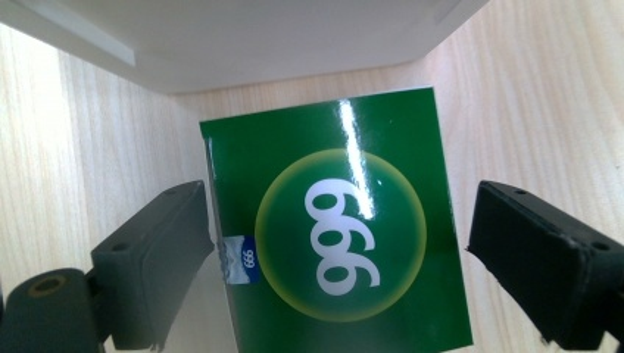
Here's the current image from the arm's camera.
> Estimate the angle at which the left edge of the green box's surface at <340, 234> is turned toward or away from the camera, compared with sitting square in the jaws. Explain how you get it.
Normal (right, down, forward): [0.01, 0.00, -1.00]
Line between the fingertips: [1.00, 0.01, 0.01]
Result: 0 deg
